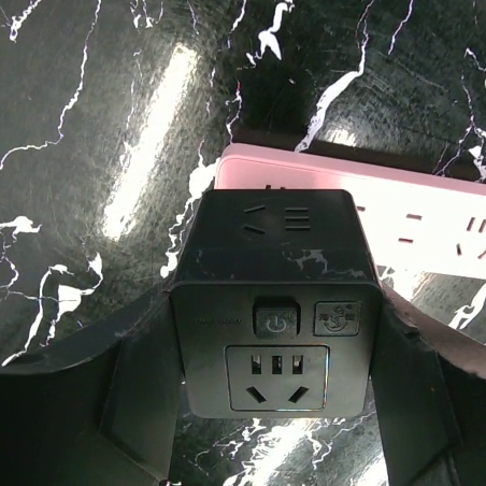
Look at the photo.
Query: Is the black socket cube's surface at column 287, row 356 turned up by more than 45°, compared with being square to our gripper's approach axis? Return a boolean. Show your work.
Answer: Normal (right, down, forward): x=-0.09, y=0.45, z=-0.89
Fingers: x=0.07, y=-0.78, z=0.62
Result: False
